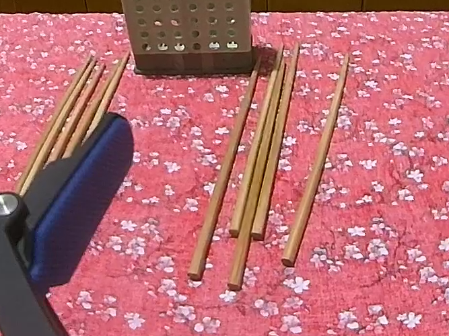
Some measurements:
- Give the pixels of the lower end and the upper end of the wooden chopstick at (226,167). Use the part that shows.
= (193,280) and (261,53)
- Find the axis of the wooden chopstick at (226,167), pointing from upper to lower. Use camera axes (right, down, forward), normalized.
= [-0.22, 0.70, -0.68]
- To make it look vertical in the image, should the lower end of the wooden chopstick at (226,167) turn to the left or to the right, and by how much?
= Turn it 17° right.
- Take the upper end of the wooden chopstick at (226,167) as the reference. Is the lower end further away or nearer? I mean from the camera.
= Nearer.
